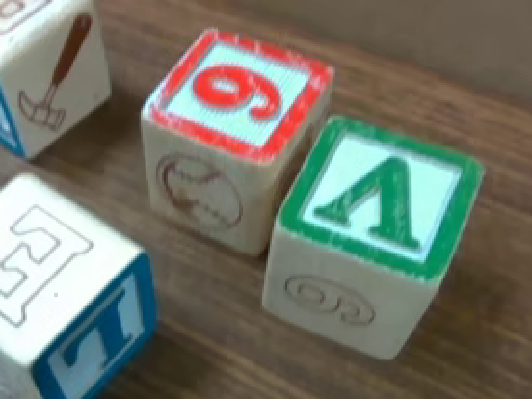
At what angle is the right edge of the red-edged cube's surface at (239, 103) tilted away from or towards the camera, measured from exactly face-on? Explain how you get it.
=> Normal (right, down, forward): x=0.08, y=-0.61, z=-0.79
Result: away by 3°
